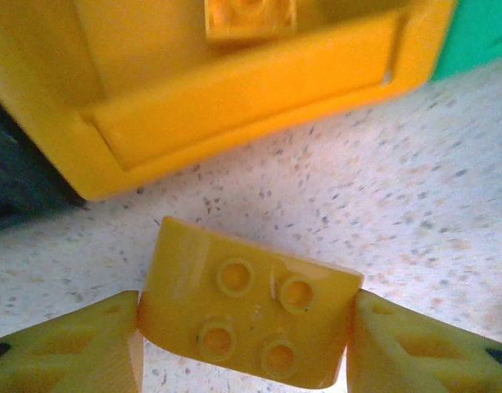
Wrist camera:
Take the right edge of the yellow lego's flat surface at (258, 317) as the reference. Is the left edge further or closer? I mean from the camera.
Closer
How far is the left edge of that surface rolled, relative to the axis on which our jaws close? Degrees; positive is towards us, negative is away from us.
6
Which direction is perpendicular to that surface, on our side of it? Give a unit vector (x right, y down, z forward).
x=0.12, y=-0.07, z=-0.99
